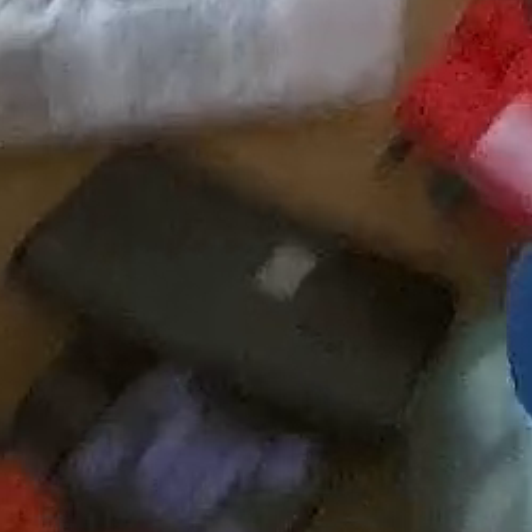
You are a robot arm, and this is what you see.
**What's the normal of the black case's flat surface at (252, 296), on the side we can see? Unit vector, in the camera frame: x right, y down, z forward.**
x=0.26, y=-0.67, z=-0.69

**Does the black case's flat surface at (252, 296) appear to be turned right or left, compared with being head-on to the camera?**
right

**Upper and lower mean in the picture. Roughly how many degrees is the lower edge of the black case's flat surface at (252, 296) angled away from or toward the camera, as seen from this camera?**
toward by 43 deg

